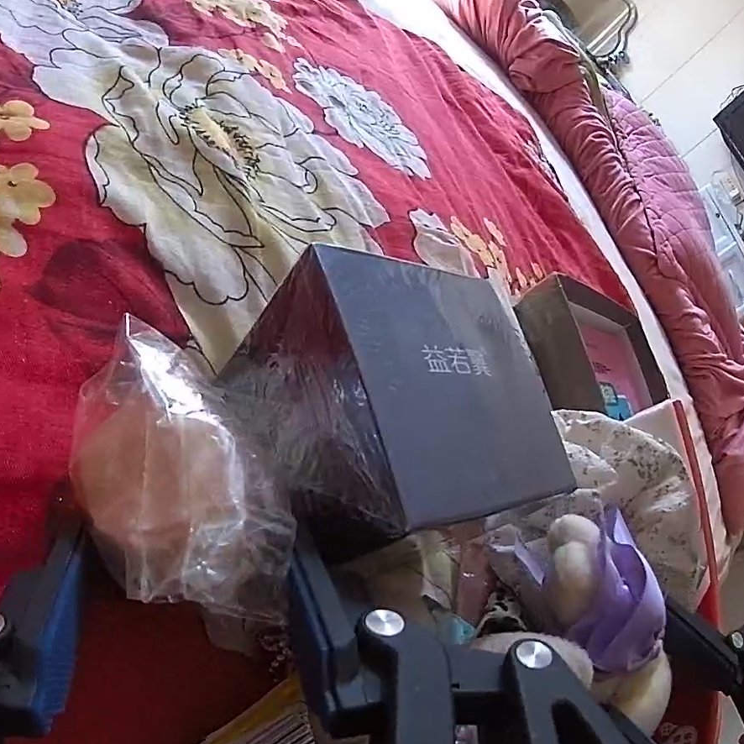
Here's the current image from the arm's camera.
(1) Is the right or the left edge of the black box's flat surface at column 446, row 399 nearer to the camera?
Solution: Left.
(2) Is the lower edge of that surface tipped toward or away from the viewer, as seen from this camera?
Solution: Toward.
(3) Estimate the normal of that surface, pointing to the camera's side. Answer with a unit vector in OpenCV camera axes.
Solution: (0.57, -0.49, -0.66)
